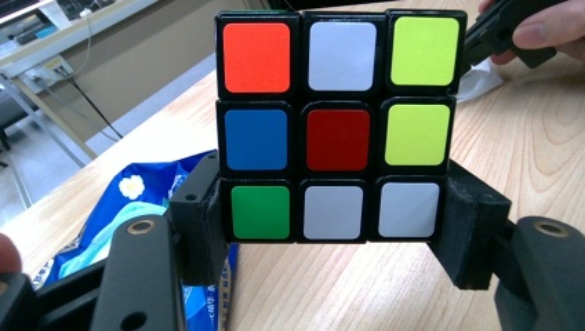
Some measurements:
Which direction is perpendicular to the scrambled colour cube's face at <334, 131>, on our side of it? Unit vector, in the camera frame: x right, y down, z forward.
[-0.02, 0.24, -0.97]

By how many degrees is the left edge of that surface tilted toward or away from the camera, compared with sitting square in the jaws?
1 degree away from the camera.

